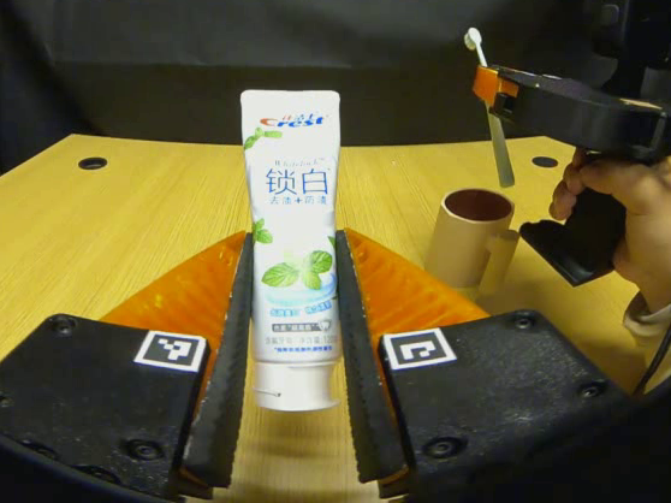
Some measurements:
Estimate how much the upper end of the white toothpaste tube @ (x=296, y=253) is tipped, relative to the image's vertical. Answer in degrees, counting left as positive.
1
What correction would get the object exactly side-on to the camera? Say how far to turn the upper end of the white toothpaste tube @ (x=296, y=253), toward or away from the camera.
turn it 6 deg away from the camera
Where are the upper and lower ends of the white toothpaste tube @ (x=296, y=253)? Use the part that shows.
(x=292, y=90) and (x=300, y=410)
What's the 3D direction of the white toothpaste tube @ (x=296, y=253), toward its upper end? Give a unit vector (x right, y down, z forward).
[-0.04, -1.00, -0.09]
